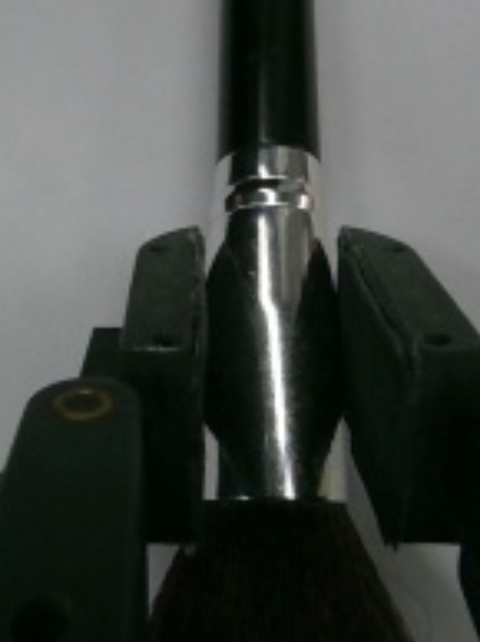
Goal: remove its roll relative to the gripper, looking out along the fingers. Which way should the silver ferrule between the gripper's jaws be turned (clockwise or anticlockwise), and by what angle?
Turn it anticlockwise by 2 degrees.
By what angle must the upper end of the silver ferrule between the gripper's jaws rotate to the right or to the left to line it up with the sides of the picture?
0 degrees.
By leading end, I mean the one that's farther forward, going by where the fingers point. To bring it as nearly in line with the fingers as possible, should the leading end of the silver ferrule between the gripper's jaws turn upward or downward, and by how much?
Turn it down by 51 degrees.
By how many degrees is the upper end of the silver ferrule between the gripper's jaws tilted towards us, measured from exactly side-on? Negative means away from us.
-16
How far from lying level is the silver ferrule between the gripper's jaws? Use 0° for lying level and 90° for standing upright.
0 degrees.
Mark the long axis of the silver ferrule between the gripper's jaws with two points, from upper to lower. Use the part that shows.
(x=271, y=147) and (x=273, y=499)
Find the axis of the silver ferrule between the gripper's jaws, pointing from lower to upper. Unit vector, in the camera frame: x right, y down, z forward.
[0.01, -0.97, 0.26]
